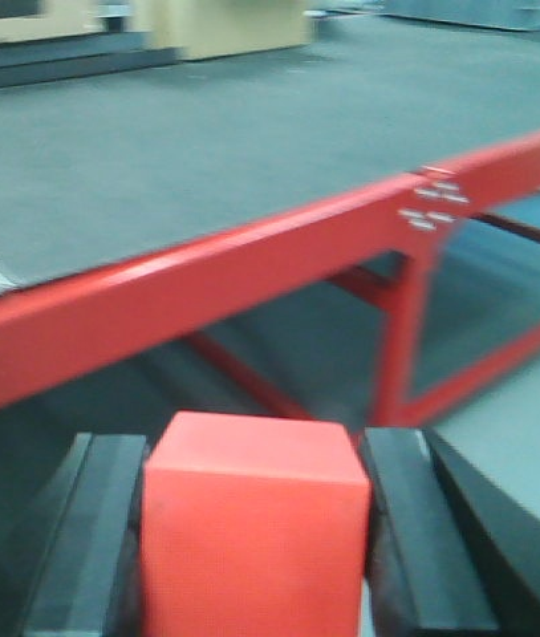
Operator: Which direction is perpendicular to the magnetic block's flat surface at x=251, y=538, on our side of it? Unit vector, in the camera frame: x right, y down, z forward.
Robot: [-0.03, 0.08, -1.00]
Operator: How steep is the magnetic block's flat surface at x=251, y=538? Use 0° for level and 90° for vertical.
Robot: 62°.
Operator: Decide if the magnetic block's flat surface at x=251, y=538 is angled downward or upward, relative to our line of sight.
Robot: Downward.
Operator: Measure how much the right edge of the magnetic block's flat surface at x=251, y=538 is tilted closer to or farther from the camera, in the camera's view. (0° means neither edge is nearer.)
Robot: Closer to the camera by 4°.
